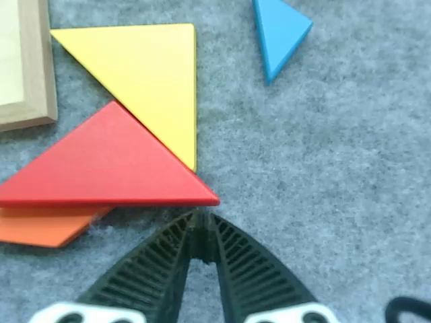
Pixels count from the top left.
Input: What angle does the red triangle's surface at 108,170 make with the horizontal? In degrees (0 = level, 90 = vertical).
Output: 11°
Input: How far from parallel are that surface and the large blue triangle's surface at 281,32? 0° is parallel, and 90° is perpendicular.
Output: 12°
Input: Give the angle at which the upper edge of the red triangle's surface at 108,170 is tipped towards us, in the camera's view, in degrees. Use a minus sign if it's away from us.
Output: -19
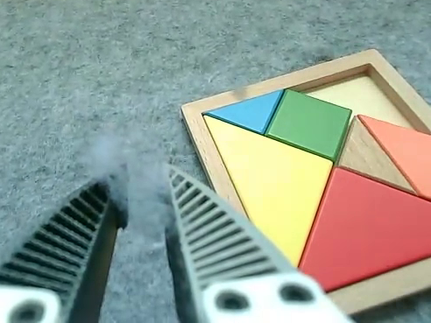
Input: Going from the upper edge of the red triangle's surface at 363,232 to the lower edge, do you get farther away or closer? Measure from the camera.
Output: closer
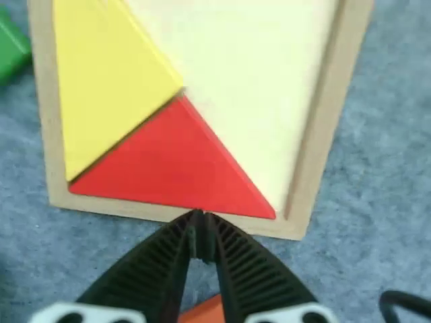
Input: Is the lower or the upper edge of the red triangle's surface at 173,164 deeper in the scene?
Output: the lower edge
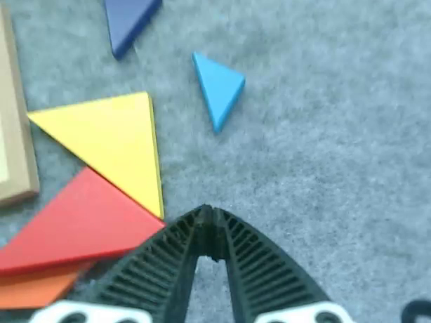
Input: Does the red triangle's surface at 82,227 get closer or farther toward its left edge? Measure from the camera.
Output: farther
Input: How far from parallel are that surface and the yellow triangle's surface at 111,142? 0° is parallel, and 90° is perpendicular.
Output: 11°
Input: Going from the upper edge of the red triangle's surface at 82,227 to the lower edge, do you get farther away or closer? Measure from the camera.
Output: closer
